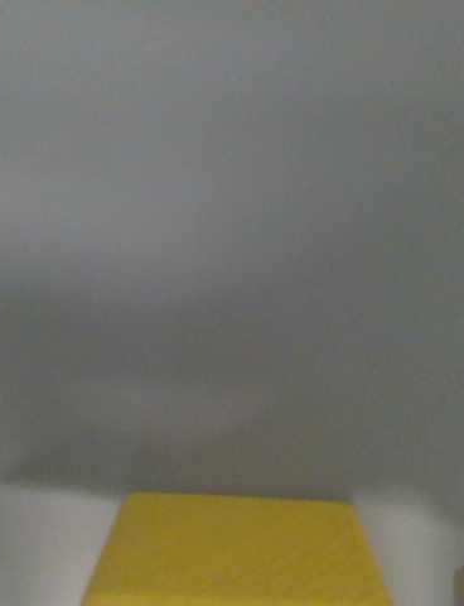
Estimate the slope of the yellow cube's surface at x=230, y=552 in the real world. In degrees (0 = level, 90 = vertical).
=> 90°
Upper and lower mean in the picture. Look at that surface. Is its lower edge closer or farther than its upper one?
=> closer
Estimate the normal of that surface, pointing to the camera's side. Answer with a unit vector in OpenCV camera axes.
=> x=0.05, y=-0.99, z=-0.11
